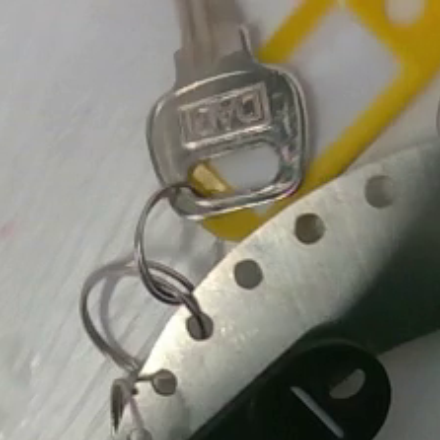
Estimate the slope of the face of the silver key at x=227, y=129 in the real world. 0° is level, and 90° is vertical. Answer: 1 degree
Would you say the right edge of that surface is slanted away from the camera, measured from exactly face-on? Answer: No
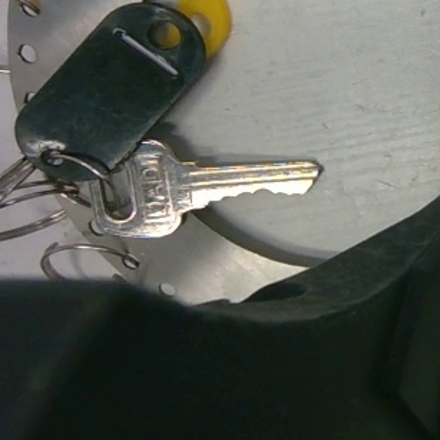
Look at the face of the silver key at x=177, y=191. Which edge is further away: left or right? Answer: Left
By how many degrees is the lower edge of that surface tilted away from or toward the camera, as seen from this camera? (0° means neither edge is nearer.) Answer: Away by 23 degrees
